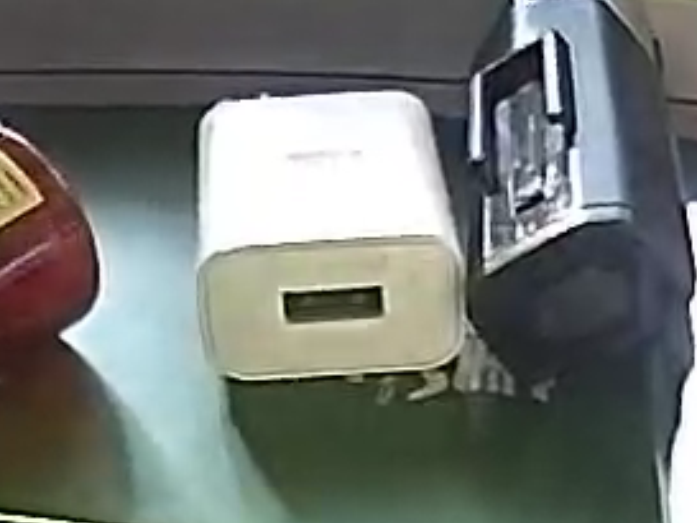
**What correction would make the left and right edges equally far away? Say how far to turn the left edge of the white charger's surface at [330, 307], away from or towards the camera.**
Turn it away from the camera by 2 degrees.

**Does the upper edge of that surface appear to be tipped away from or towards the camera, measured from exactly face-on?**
Towards the camera.

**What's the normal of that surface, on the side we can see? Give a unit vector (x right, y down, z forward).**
(0.04, 0.50, -0.87)

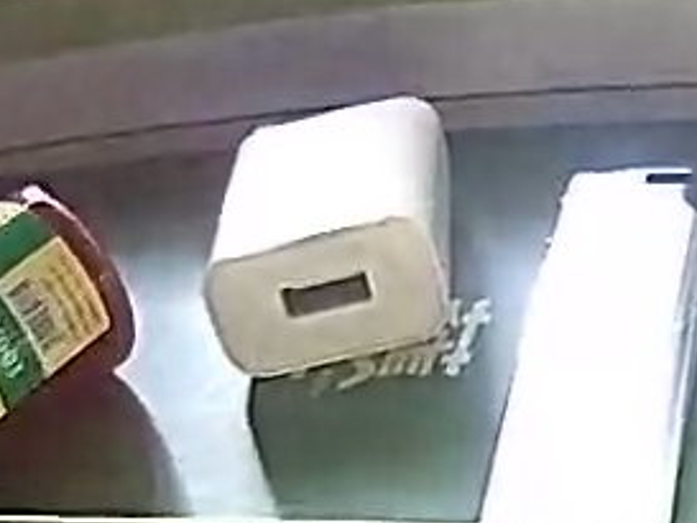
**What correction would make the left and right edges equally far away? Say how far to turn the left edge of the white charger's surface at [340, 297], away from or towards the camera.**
Turn it towards the camera by 4 degrees.

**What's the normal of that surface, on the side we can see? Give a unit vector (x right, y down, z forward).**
(-0.06, 0.45, -0.89)

